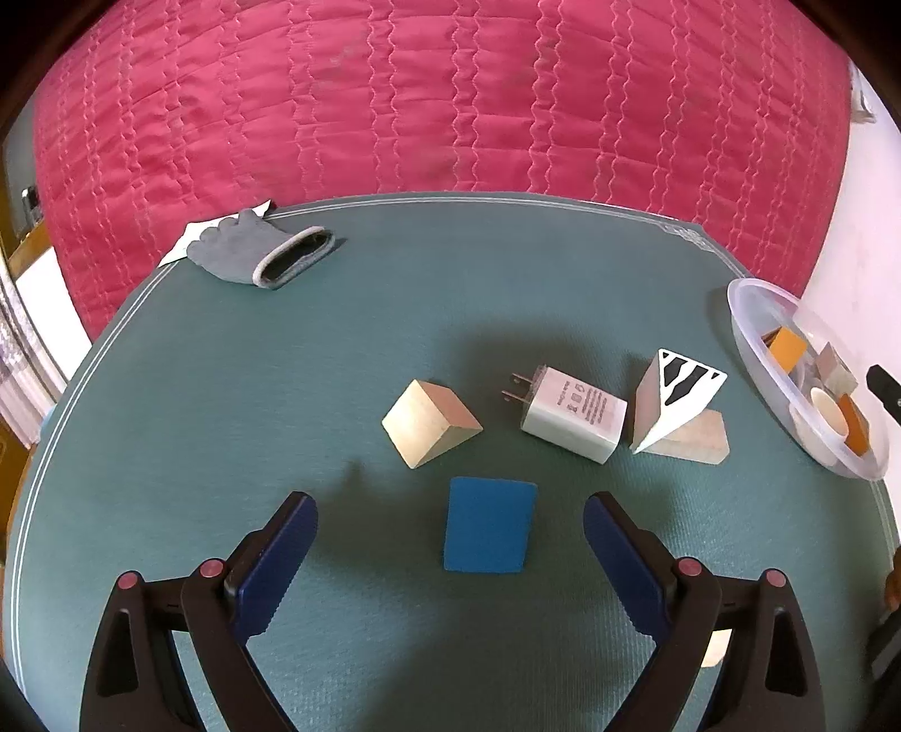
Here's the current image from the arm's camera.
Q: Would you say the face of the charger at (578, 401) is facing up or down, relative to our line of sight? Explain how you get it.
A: Normal (right, down, forward): x=0.02, y=-0.66, z=-0.75
Result: Up
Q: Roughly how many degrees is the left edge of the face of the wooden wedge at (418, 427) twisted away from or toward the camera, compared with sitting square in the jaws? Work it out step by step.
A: Normal (right, down, forward): x=-0.56, y=-0.23, z=-0.80
Line between the fingertips: x=1.00, y=0.01, z=0.01
Result: Away by 34 degrees
